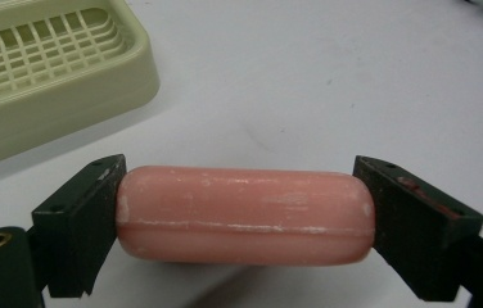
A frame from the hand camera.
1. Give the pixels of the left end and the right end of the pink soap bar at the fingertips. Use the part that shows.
(116, 214) and (374, 224)
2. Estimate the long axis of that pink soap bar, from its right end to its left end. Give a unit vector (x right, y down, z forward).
(-1.00, -0.03, -0.09)
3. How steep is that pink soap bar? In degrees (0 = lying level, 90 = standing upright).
2°
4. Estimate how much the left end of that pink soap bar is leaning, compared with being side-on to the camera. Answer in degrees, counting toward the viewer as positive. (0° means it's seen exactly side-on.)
6
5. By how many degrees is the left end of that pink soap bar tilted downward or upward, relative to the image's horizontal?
upward by 2°
